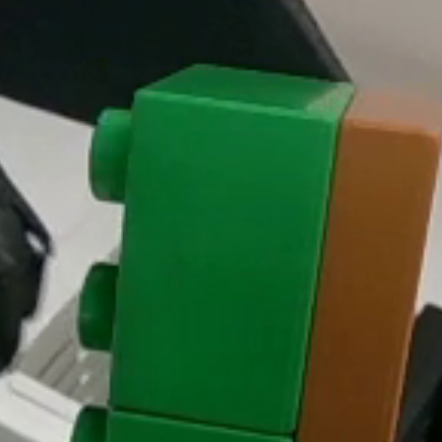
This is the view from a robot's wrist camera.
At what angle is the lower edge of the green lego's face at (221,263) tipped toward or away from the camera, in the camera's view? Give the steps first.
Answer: Normal (right, down, forward): [-0.17, 0.21, -0.96]
Result: 15 degrees away
